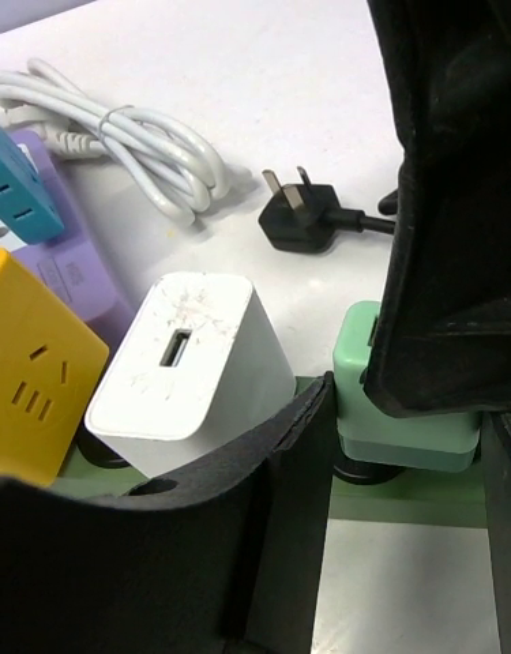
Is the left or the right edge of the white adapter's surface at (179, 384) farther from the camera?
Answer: the left edge
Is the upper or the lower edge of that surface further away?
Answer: the upper edge
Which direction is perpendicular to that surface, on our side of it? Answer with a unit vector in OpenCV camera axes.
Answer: (-0.26, -0.59, -0.76)
